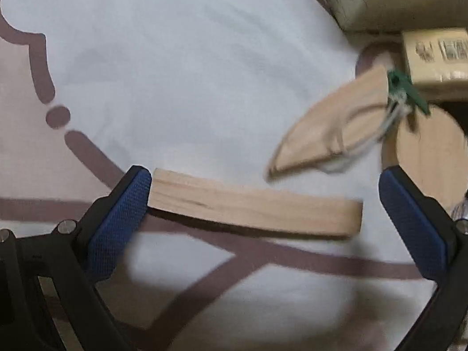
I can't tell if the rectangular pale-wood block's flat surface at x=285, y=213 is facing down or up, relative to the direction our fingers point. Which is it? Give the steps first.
Normal (right, down, forward): (0.11, -0.14, -0.98)
Fingers: (0.09, -0.54, 0.83)
Result: Up
